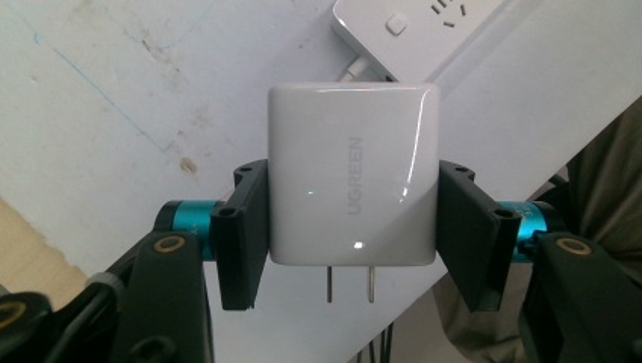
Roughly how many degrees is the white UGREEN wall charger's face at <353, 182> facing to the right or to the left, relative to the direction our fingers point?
to the left by 1°

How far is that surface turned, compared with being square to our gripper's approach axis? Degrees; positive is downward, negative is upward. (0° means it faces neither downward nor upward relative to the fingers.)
-11

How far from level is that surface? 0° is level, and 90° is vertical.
2°

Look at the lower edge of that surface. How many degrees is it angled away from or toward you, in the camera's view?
away from me by 6°

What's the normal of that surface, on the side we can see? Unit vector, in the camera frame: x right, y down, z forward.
x=-0.02, y=0.11, z=-0.99

